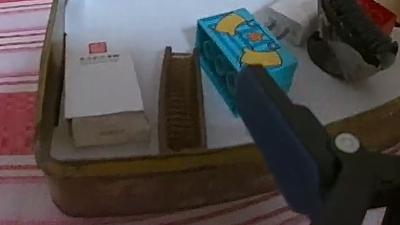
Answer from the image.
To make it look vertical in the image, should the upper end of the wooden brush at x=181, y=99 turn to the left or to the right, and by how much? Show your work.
Ends: upper x=179, y=46; lower x=181, y=153
Result: Turn it 1 degree to the right.
